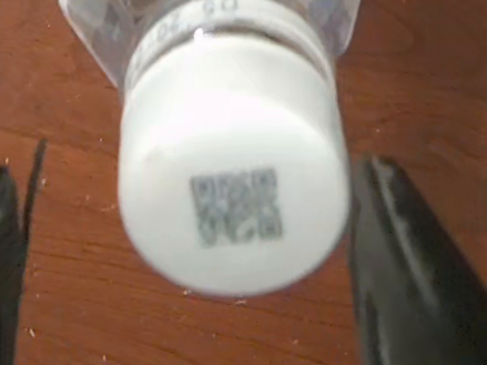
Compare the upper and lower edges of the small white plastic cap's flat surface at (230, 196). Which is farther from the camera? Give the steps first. Normal (right, down, forward): [0.07, 0.67, -0.74]
Result: lower
